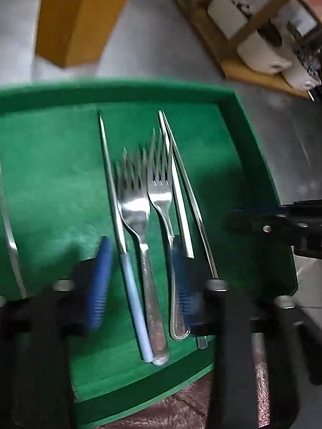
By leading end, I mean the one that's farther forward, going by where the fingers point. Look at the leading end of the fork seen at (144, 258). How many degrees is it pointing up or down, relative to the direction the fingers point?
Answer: 61 deg up
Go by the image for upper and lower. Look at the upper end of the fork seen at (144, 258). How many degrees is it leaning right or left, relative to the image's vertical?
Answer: 10 deg left
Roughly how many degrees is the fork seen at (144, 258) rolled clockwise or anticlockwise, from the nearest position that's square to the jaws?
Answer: 11 deg anticlockwise
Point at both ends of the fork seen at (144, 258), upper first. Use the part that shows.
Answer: (126, 149) and (163, 365)
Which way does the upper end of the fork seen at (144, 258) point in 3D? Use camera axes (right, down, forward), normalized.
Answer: [-0.17, -0.98, 0.09]
